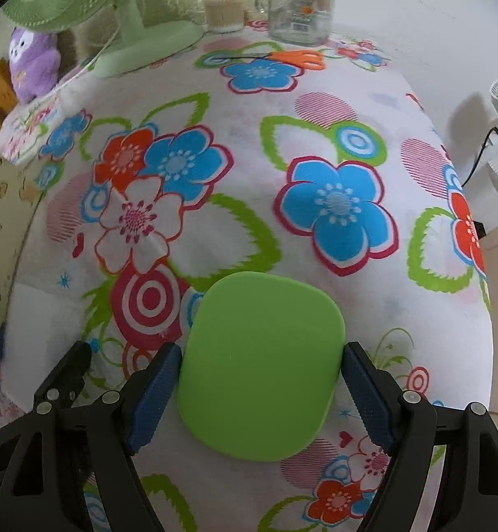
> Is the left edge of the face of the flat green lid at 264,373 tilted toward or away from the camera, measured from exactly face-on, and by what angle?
1 degree away
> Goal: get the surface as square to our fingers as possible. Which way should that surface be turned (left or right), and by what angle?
Turn it 2 degrees right
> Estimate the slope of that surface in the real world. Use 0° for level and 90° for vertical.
2 degrees
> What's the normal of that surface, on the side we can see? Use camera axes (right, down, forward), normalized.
x=-0.08, y=-0.33, z=-0.94
